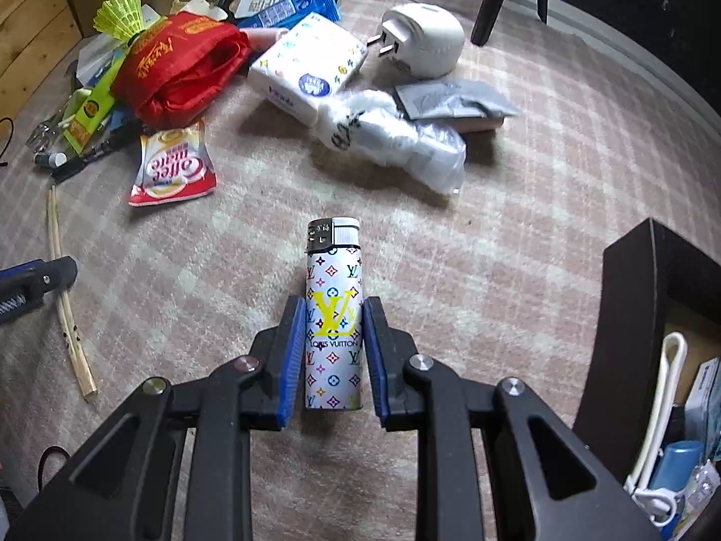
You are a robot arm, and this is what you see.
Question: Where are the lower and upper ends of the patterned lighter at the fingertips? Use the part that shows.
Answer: column 332, row 409 and column 335, row 217

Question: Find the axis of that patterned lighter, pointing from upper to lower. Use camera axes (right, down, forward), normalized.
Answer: (0.01, 0.97, -0.25)

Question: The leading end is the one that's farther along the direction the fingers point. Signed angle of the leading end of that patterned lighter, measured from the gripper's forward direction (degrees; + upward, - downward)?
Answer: 52

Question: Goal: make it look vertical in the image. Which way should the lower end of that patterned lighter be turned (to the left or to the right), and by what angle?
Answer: turn it to the right by 1°

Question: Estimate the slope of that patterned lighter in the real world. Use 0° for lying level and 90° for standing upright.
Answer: 2°

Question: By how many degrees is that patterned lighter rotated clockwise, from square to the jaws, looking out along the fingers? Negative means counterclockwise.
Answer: 1

